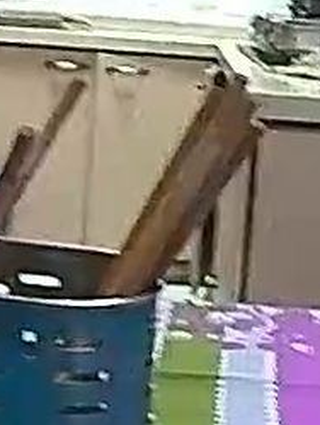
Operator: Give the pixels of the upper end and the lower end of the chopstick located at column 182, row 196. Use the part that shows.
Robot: column 248, row 90 and column 118, row 303
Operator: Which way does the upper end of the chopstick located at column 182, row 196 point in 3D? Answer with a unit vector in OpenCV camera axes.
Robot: x=0.51, y=-0.84, z=-0.20
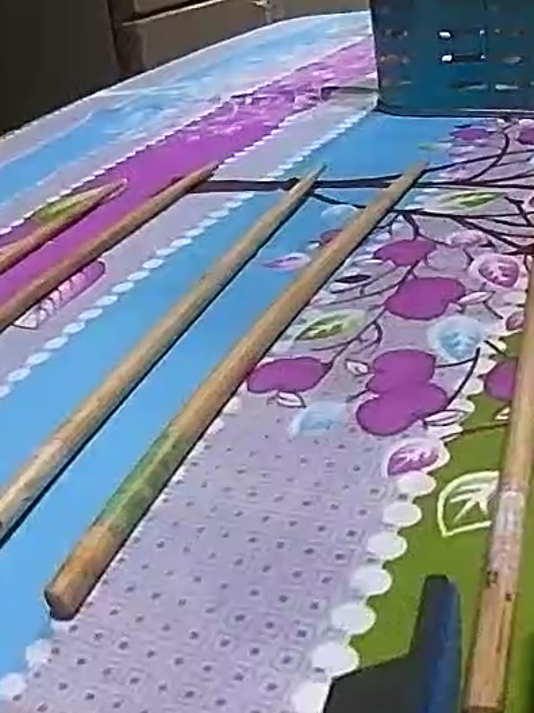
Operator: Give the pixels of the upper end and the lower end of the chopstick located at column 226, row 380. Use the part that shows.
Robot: column 421, row 160 and column 48, row 612
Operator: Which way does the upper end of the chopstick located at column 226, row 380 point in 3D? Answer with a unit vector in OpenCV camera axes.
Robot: x=0.43, y=-0.53, z=0.73
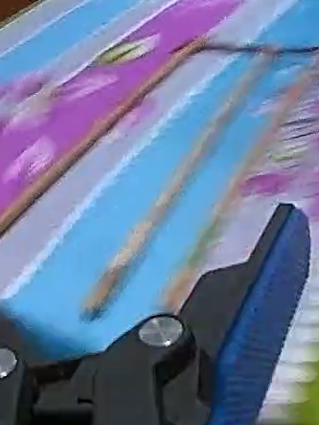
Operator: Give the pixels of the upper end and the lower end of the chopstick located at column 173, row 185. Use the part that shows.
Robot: column 268, row 54 and column 87, row 320
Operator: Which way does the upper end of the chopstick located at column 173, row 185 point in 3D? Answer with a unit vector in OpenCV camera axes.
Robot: x=0.44, y=-0.63, z=0.64
